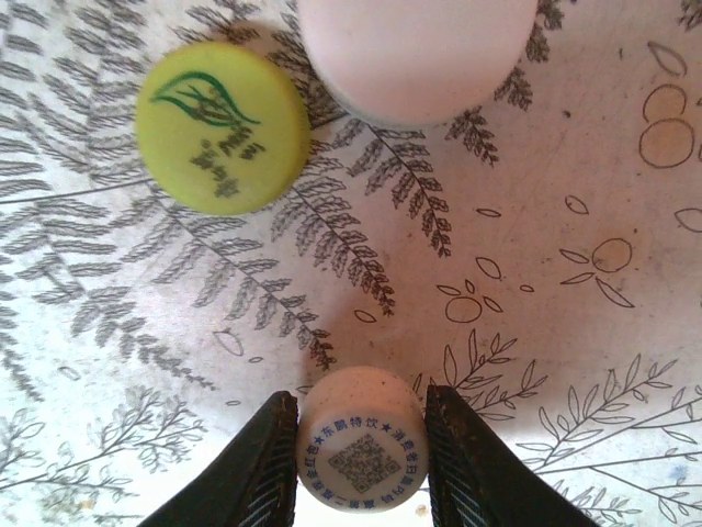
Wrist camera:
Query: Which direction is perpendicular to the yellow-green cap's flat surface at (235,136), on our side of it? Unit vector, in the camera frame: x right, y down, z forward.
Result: (-0.03, 0.29, -0.96)
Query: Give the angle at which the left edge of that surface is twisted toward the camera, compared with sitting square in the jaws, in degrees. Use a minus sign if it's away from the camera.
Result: -1
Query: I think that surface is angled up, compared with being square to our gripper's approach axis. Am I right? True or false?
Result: true
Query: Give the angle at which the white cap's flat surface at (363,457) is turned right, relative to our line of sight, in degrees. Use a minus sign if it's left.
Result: 1
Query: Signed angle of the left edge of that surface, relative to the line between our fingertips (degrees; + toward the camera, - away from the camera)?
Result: 0
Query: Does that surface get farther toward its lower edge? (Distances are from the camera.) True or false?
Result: true
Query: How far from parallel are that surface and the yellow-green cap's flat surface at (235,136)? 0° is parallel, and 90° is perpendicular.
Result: 1 deg
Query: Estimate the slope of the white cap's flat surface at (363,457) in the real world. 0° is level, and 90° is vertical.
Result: 0 deg
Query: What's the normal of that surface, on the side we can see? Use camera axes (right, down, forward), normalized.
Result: (-0.01, 0.29, -0.96)
